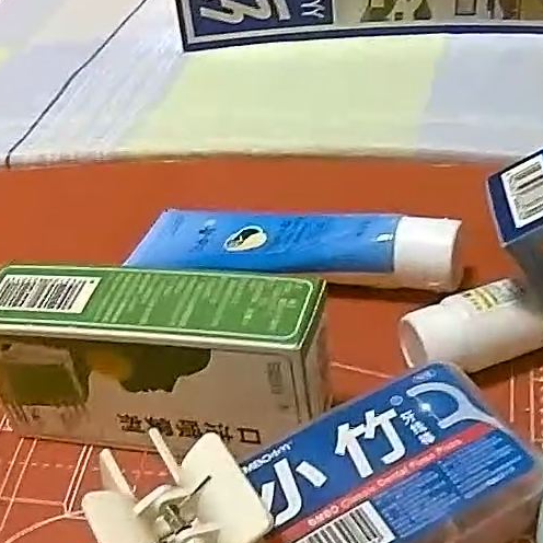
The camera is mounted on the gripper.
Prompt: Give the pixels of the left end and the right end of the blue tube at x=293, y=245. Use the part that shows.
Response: x=125, y=237 and x=461, y=259

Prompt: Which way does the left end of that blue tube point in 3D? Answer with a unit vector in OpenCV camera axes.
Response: x=-0.83, y=-0.08, z=0.55

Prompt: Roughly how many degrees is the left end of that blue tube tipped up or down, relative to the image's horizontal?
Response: Up by 4 deg.

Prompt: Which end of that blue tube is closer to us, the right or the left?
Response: Right.

